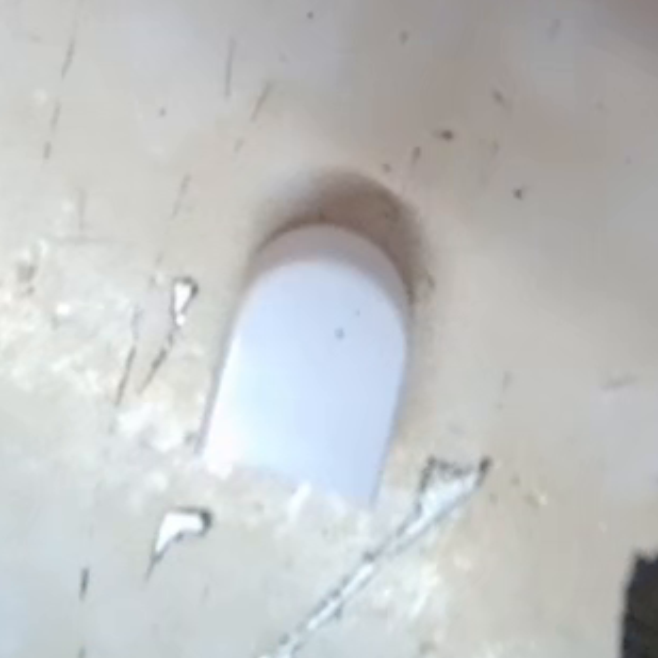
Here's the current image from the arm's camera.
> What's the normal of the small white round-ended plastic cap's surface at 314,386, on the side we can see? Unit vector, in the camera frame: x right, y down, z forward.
x=-0.13, y=0.44, z=-0.89
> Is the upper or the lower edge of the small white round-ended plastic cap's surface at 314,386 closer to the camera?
The upper edge
